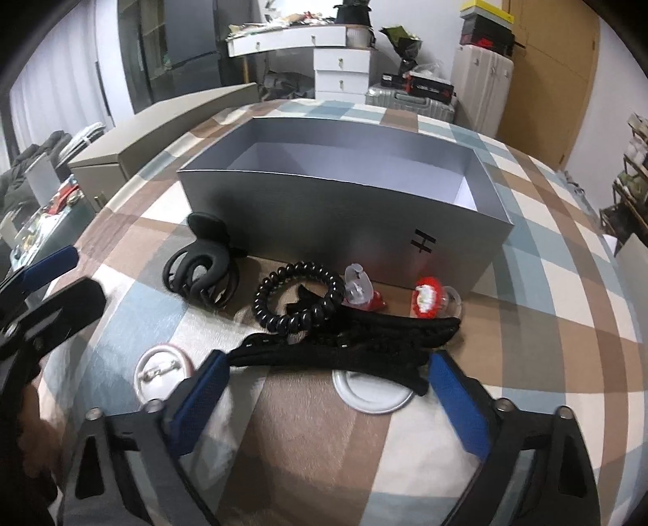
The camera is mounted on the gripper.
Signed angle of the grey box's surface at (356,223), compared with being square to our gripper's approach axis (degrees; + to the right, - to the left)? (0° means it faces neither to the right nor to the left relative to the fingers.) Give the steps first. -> Normal (right, down, forward): [-0.29, 0.72, -0.63]
Fingers: [0.03, -0.19, 0.98]
Result: -20
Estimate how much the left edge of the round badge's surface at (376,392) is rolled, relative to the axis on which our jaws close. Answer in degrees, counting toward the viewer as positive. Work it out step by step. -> Normal (right, down, forward): [0.06, -0.67, -0.74]
Line between the fingertips: [1.00, 0.00, -0.03]
Result: 5
